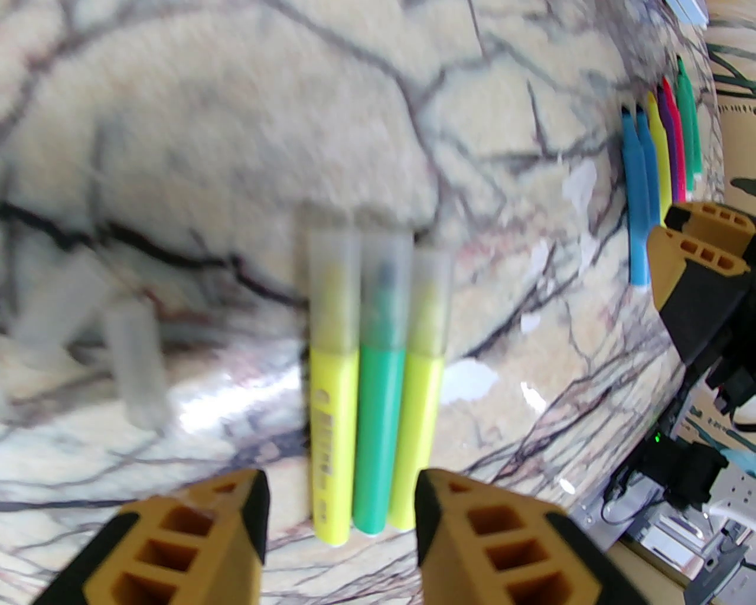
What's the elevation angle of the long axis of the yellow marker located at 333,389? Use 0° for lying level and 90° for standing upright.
2 deg.
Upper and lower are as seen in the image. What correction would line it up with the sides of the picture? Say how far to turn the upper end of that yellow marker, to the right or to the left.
Turn it 1 deg left.
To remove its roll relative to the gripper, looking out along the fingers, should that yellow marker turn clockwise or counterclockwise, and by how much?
Turn it 1 deg CCW.
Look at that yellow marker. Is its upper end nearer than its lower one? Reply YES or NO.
YES
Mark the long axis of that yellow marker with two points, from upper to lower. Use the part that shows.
337,229 and 330,544
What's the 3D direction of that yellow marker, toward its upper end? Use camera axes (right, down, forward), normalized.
x=0.05, y=-0.96, z=-0.27
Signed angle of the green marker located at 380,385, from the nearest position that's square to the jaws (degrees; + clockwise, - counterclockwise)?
0
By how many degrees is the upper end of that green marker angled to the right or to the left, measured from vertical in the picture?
4 deg right.
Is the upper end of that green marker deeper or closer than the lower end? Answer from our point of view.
Closer.
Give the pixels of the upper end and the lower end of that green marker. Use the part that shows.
387,231 and 368,534
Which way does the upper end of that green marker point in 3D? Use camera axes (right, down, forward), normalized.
x=0.04, y=-0.96, z=-0.28
